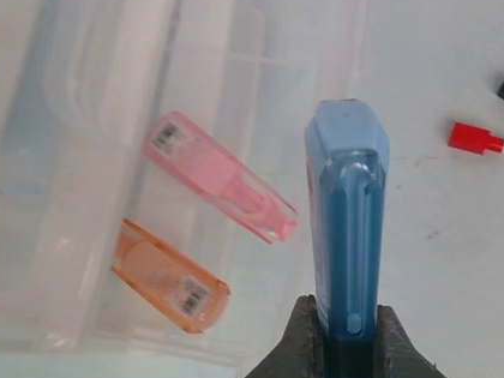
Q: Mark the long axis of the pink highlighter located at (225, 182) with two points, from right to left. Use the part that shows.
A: (291, 234) and (152, 125)
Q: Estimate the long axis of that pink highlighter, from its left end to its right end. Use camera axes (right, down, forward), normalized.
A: [0.76, 0.60, -0.26]
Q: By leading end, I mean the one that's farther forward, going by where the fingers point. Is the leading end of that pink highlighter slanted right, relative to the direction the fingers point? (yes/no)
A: no
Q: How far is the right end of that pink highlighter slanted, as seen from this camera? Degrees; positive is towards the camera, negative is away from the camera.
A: 18
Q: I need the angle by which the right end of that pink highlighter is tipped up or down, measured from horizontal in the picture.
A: down by 38°
